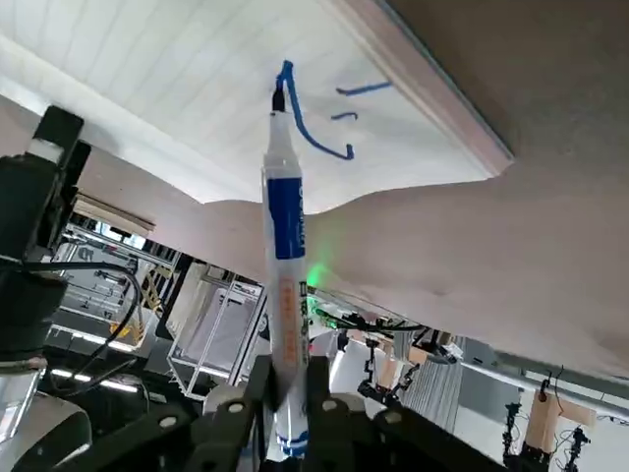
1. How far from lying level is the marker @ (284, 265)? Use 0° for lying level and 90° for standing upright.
58 degrees.
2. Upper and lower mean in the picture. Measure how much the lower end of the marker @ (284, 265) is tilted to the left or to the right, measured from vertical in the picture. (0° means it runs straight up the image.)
2 degrees to the right.
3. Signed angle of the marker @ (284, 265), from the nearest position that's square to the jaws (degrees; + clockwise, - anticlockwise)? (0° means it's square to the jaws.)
-1
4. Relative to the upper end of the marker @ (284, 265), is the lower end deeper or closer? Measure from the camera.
Deeper.
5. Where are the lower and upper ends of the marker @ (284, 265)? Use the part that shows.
(293, 457) and (277, 84)
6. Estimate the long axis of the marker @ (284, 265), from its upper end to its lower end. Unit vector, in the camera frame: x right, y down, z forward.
x=0.03, y=0.98, z=0.17
